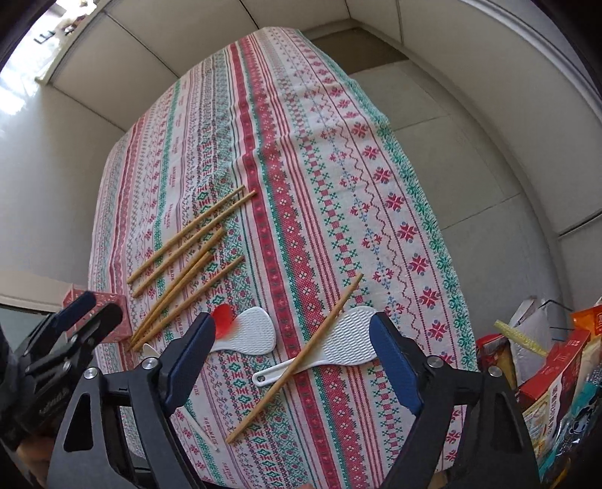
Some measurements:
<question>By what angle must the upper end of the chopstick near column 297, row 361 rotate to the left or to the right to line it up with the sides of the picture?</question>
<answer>turn it 39 deg left</answer>
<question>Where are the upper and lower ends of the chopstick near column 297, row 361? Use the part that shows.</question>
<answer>column 361, row 273 and column 226, row 442</answer>
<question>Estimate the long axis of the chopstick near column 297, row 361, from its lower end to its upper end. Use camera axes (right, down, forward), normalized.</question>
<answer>x=0.55, y=-0.84, z=-0.01</answer>
